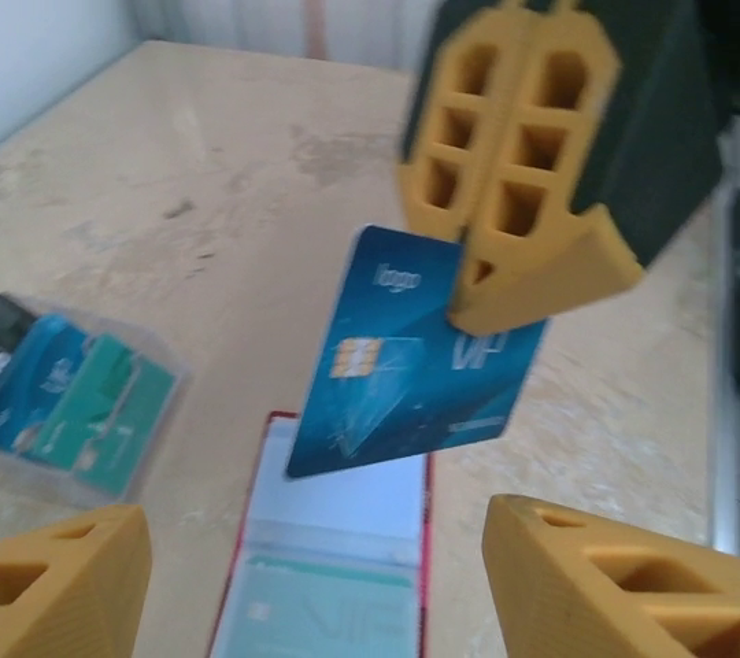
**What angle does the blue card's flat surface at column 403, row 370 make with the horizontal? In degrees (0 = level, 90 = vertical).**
74°.

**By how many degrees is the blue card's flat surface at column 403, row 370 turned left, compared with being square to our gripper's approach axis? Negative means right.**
-35

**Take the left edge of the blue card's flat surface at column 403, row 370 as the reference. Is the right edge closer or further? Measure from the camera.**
Further.

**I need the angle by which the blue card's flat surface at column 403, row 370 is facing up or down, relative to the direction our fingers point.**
Down by 1°.

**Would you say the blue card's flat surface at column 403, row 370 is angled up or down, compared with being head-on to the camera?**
Down.

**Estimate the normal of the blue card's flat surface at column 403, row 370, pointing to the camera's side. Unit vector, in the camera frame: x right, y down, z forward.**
[0.65, 0.38, -0.66]

